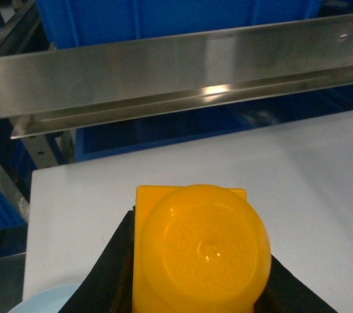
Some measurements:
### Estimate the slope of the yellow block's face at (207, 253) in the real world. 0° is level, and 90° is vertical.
23°

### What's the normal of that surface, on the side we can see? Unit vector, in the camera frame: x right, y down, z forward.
[0.07, -0.32, -0.94]

